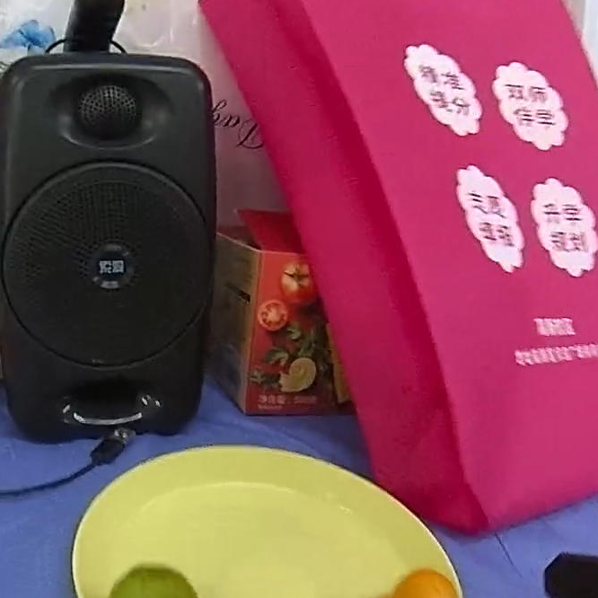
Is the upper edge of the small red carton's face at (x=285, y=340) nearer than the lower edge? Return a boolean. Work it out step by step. Normal (right, down, forward): [0.34, 0.24, -0.91]
Result: true
